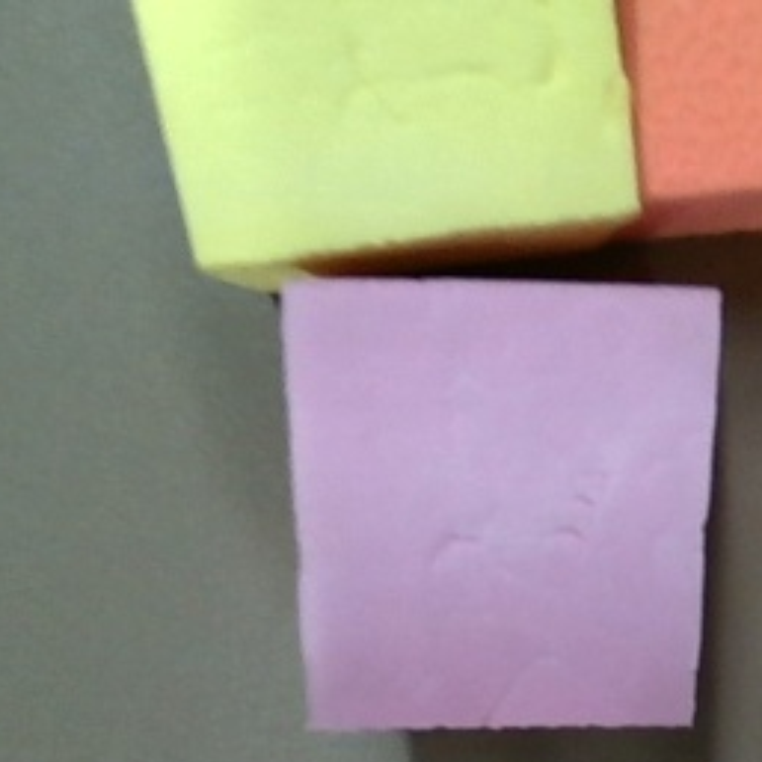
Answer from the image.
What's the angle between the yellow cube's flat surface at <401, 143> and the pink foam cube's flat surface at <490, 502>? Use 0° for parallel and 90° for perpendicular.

1 degree

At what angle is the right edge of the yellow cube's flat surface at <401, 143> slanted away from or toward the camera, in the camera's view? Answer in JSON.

{"direction": "toward", "degrees": 3}

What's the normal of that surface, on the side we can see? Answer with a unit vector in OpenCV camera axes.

(-0.07, 0.05, -1.00)

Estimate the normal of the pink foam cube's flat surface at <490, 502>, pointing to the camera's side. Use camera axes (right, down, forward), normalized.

(-0.06, 0.06, -1.00)

